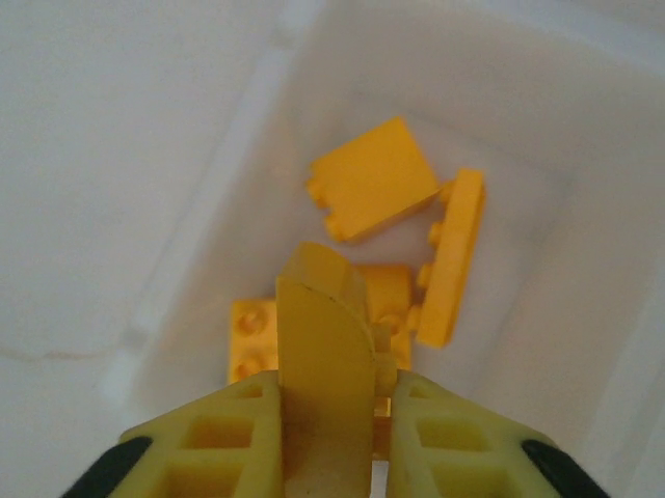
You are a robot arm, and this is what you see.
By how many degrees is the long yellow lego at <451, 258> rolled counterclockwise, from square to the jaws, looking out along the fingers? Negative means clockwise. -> -17
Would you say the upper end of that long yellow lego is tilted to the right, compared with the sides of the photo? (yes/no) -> Yes
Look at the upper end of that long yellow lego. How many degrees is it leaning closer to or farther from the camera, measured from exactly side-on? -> 6 degrees farther from the camera
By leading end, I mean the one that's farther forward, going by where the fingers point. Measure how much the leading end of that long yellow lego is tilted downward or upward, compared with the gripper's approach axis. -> 61 degrees upward
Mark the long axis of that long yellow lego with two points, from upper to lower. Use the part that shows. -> <474, 169> and <427, 345>
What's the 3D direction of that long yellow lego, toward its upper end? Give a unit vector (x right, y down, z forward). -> (0.27, -0.96, 0.04)
